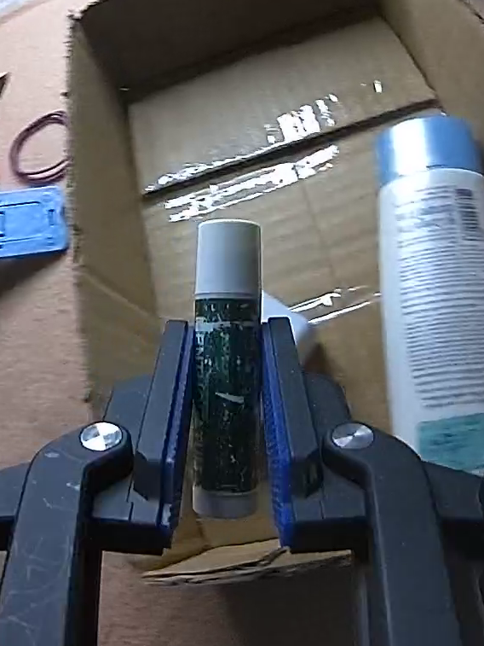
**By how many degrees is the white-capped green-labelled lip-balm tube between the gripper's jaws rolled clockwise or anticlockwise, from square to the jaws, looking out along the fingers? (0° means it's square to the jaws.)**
Clockwise by 2 deg

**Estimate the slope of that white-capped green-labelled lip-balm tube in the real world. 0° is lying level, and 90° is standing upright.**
12 deg

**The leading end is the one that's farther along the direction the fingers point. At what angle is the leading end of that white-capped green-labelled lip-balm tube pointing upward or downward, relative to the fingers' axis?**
Up by 57 deg

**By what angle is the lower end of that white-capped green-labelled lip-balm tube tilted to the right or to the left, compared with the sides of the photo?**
Left by 2 deg

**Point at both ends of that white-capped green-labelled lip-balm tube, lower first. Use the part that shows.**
(224, 518) and (232, 220)

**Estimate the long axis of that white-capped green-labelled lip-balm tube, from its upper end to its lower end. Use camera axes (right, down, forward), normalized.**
[-0.02, 1.00, -0.08]

